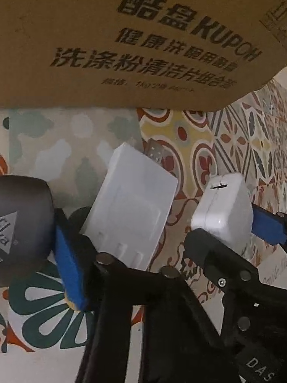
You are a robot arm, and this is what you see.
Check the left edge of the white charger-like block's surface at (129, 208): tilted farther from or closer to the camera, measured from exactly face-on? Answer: closer to the camera
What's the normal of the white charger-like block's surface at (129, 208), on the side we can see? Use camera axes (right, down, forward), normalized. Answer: x=0.58, y=-0.11, z=-0.81
